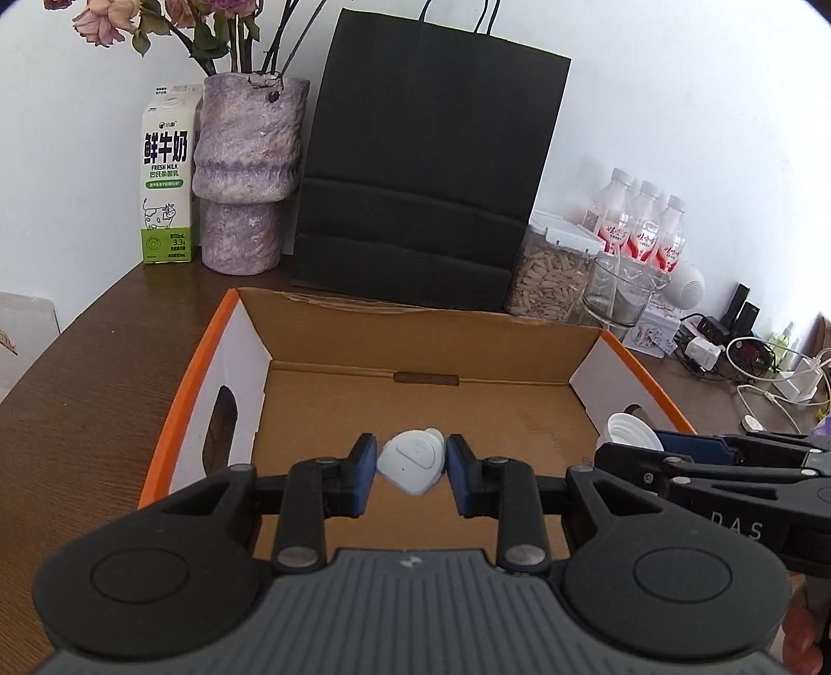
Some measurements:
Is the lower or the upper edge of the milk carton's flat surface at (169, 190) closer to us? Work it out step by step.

Normal (right, down, forward): [0.32, 0.53, -0.78]
Result: Upper.

